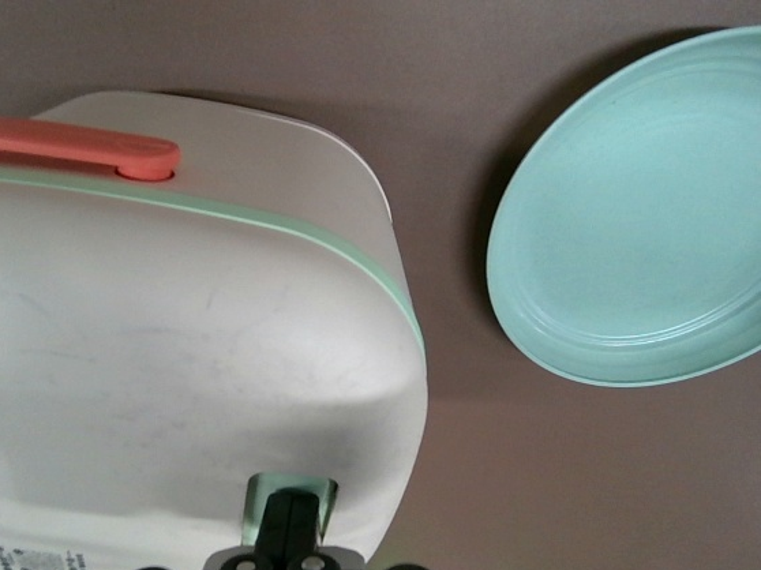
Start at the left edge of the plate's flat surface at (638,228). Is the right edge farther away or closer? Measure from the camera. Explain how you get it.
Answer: Normal (right, down, forward): x=0.08, y=0.49, z=-0.87
Result: farther away
